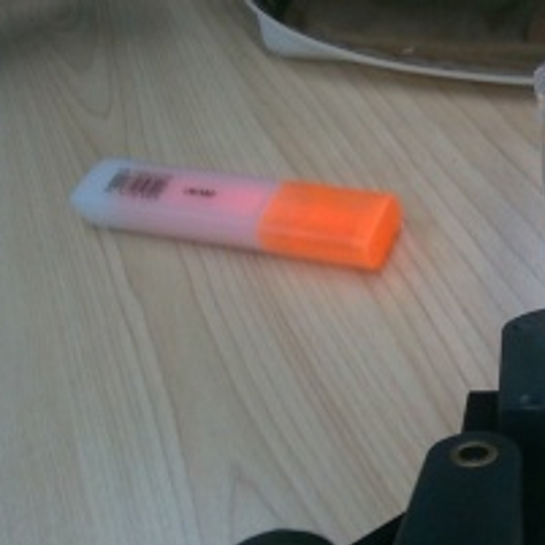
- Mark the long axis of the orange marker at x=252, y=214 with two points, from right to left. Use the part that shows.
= x=398, y=236 and x=72, y=187
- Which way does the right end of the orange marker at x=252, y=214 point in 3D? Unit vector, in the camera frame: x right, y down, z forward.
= (0.78, 0.14, -0.62)
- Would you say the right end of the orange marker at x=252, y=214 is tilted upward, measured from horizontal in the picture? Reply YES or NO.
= NO
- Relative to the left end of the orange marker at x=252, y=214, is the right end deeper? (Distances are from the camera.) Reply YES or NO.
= NO
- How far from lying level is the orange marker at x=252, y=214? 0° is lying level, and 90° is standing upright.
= 1°
